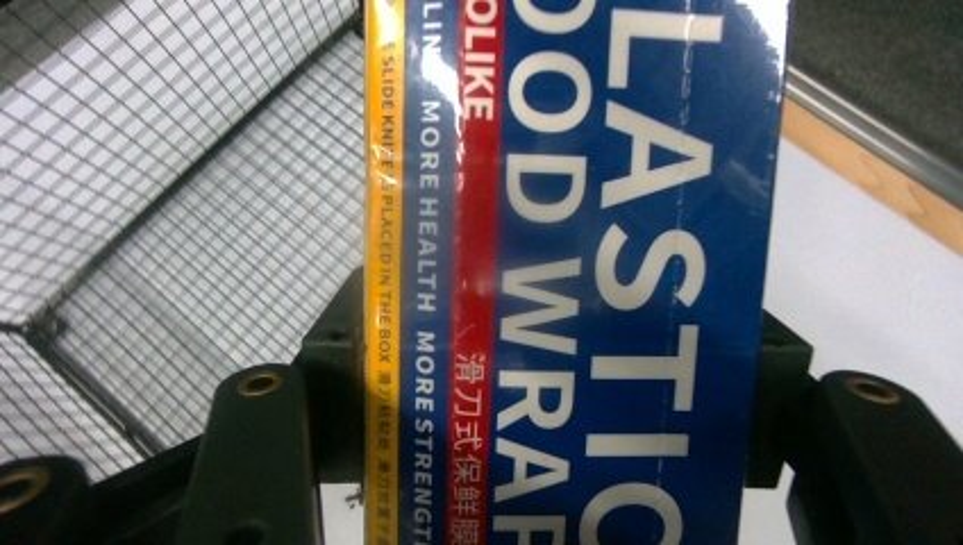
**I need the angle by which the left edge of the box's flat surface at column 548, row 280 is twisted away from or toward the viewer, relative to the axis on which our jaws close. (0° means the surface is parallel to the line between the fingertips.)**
Toward by 1 degree.

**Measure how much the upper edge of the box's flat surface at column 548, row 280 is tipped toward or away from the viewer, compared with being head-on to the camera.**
Toward by 8 degrees.

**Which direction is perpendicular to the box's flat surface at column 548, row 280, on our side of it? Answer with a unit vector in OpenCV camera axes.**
x=0.02, y=0.13, z=-0.99

